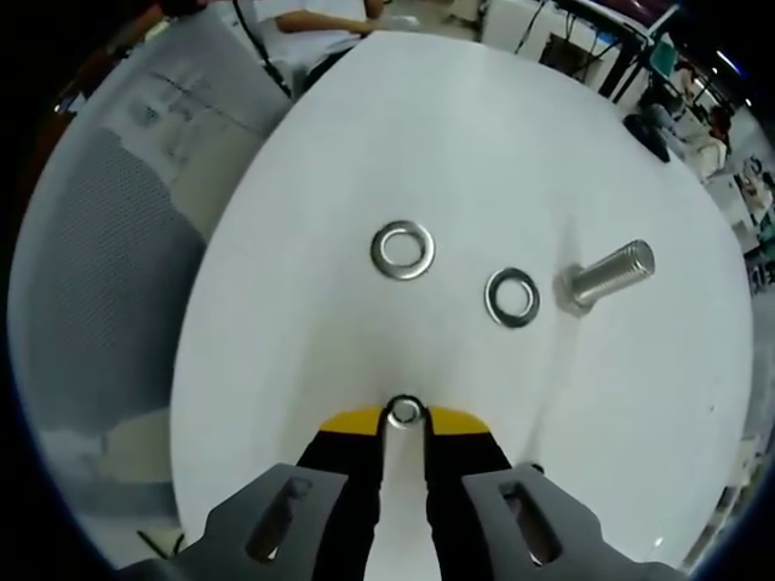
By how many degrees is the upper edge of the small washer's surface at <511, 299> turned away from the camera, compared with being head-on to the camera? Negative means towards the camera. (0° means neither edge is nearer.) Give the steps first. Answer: Normal (right, down, forward): [-0.02, -0.25, -0.97]
Result: 14
